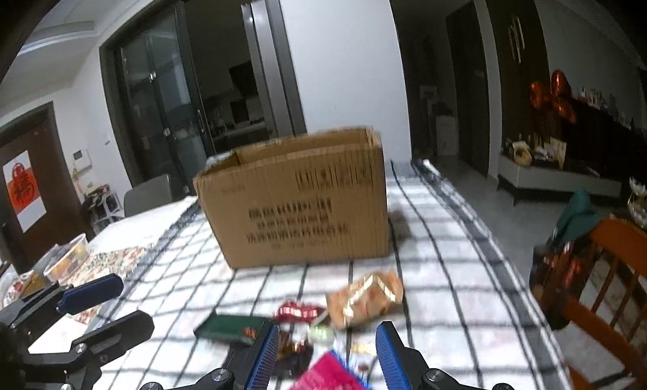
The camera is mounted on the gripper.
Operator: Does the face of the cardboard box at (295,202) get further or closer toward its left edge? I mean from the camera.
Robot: further
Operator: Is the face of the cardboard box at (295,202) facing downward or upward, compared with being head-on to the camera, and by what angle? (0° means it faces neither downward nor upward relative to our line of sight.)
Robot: 27 degrees downward
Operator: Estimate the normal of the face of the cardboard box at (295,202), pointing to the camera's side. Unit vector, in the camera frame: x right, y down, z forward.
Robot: x=-0.09, y=0.42, z=-0.90
